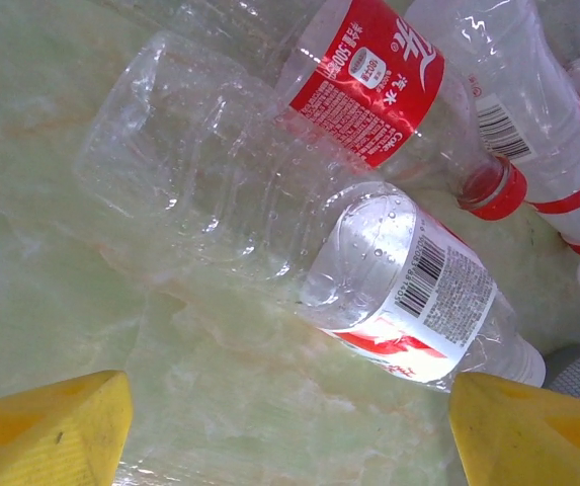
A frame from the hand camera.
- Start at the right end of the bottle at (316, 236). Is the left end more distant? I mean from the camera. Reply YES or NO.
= NO
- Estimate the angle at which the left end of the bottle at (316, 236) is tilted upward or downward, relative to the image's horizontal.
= up by 35°
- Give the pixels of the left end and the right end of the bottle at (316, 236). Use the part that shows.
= (109, 94) and (536, 387)
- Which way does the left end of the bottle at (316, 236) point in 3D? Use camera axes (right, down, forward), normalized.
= [-0.79, -0.52, -0.33]
